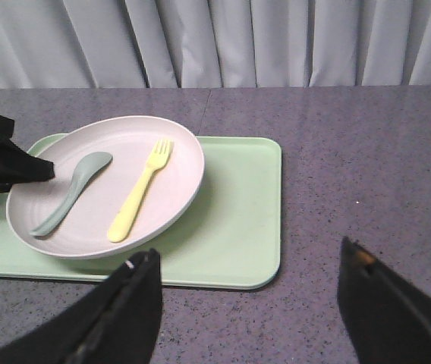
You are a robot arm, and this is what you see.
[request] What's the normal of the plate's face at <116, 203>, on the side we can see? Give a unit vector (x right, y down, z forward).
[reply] x=-0.05, y=-0.76, z=-0.65
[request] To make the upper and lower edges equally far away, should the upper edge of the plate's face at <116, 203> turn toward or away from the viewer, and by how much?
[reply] turn it 48 deg toward the viewer
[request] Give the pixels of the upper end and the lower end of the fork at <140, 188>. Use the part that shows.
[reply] <166, 138> and <112, 242>
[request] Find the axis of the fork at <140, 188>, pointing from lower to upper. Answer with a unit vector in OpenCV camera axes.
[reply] x=0.21, y=-0.68, z=0.70
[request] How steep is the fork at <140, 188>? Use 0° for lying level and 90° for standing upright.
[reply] 4 deg
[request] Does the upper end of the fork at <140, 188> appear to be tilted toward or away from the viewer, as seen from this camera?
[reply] away
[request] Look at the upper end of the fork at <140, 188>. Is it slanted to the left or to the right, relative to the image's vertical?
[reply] right
